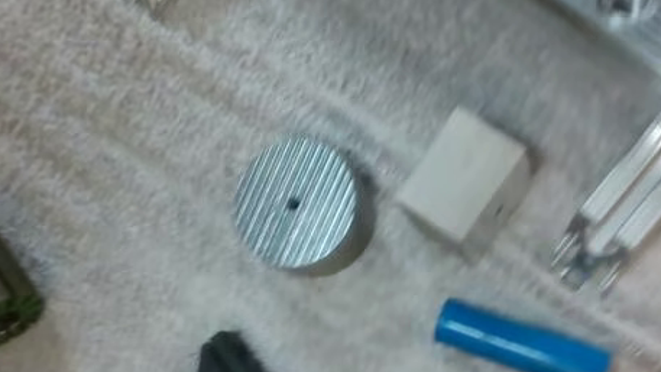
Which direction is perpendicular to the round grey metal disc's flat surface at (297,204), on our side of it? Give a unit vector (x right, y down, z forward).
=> [-0.29, -0.24, -0.93]
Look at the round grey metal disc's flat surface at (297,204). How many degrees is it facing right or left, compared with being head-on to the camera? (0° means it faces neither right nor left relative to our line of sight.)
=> 19 degrees left
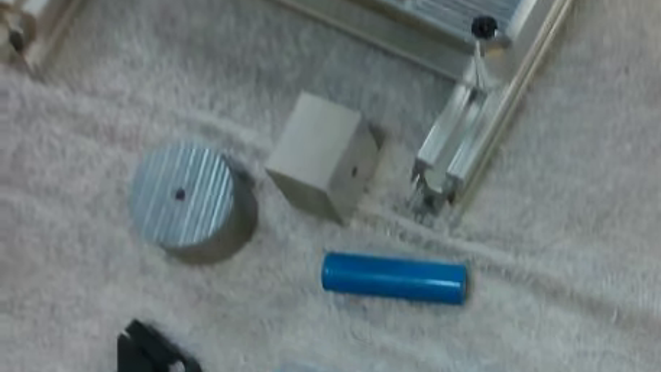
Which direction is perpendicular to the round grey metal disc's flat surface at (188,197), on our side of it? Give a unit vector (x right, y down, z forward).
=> [-0.22, -0.35, -0.91]
